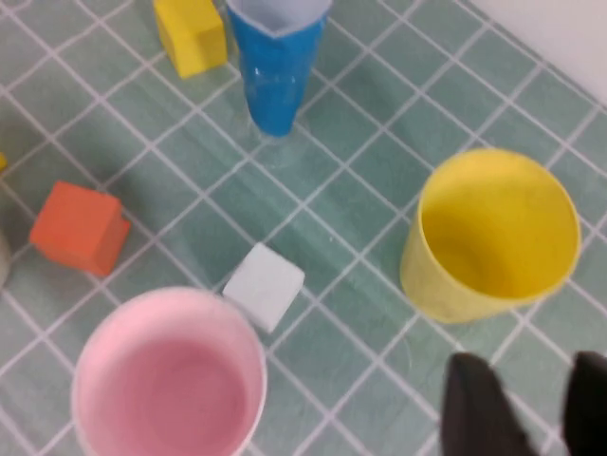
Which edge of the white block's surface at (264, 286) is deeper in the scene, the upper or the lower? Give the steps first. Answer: Normal (right, down, forward): [0.12, -0.38, -0.92]
Result: The upper edge.
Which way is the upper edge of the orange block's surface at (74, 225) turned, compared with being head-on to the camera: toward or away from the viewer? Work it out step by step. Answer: Normal (right, down, forward): [0.13, -0.34, -0.93]
Result: Away from the viewer.
